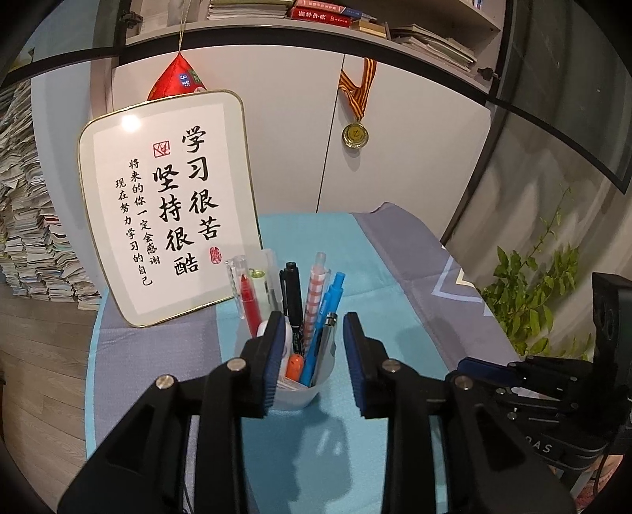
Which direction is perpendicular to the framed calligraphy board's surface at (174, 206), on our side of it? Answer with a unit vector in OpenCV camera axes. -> [0.53, 0.27, -0.80]
